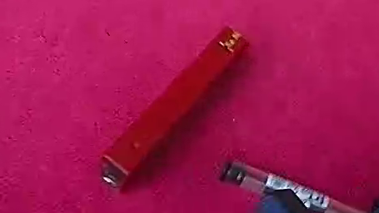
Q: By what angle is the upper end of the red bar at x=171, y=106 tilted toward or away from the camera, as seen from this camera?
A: Away by 29 degrees.
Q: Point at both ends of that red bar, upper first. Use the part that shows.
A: x=238, y=31 and x=101, y=179
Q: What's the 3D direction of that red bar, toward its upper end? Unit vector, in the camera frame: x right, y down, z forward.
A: x=0.59, y=-0.65, z=0.48
